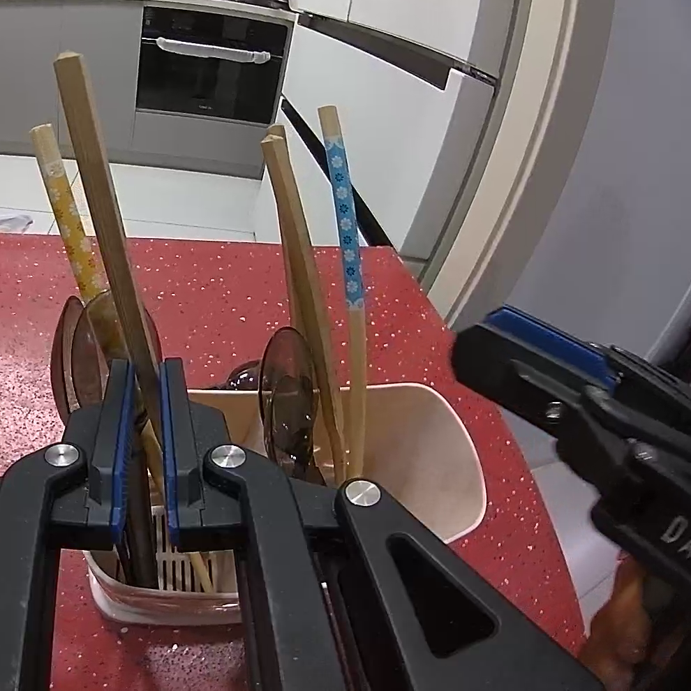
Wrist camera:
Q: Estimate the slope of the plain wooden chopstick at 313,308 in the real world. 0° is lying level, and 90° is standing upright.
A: 53 degrees
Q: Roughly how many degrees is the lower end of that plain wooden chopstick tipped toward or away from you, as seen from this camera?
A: away from me by 20 degrees
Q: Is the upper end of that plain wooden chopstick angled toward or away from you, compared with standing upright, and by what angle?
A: away from me by 15 degrees
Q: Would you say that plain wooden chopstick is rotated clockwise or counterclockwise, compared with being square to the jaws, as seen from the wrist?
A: counterclockwise
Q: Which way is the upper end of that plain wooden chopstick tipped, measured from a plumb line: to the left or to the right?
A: to the left
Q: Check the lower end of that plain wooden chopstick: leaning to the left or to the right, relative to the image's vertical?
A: to the right
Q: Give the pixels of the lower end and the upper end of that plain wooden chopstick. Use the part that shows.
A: 340,482 and 268,135
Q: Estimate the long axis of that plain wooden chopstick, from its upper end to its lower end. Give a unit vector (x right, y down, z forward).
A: x=0.17, y=0.91, z=0.38
